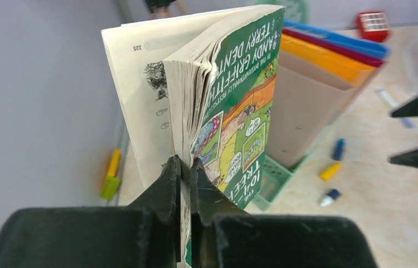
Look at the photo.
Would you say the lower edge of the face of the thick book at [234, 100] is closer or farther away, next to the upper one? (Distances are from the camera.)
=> farther away
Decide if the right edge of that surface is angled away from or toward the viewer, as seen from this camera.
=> away from the viewer
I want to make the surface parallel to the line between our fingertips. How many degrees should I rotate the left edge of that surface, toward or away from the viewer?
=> turn it 48° away from the viewer
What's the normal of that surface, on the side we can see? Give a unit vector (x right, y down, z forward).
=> x=0.80, y=0.32, z=-0.51
